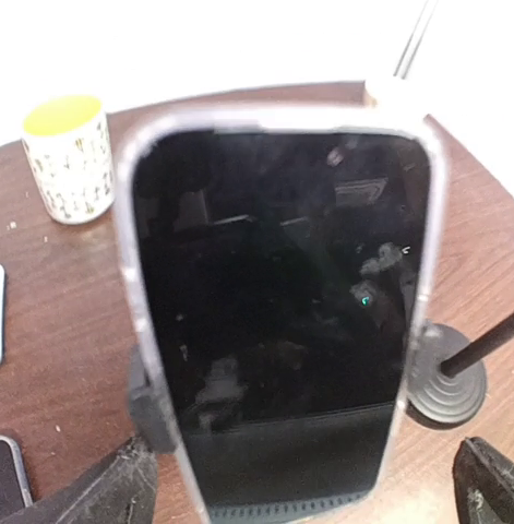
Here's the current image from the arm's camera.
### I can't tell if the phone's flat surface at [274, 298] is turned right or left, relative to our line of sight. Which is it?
right

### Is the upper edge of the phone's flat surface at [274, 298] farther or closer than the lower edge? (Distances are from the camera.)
closer

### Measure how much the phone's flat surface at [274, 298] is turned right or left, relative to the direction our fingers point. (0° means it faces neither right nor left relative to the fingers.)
right by 16°

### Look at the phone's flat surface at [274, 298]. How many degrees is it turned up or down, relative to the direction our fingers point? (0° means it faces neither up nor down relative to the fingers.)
down by 1°

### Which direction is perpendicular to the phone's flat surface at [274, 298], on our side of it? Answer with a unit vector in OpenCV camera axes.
[0.15, 0.38, -0.91]

